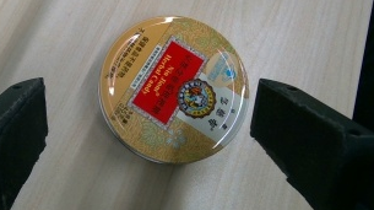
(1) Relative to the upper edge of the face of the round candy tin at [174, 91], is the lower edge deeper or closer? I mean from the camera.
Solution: Closer.
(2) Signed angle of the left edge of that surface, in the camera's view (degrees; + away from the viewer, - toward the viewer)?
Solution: -13
